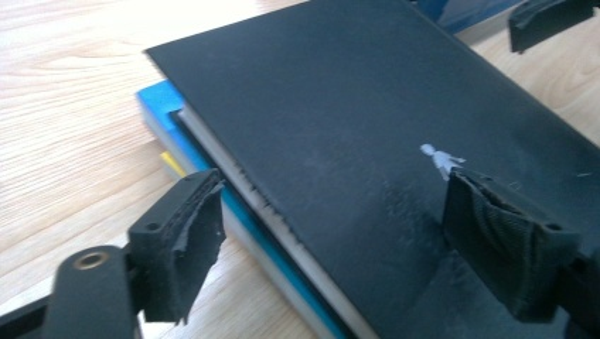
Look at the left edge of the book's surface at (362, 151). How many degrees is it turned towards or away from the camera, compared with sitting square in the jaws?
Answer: 11 degrees towards
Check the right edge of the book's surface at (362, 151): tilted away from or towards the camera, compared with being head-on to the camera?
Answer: Away
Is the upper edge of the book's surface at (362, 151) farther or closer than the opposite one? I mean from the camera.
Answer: Farther
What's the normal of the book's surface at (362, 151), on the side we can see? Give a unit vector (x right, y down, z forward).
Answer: [0.20, -0.48, -0.85]
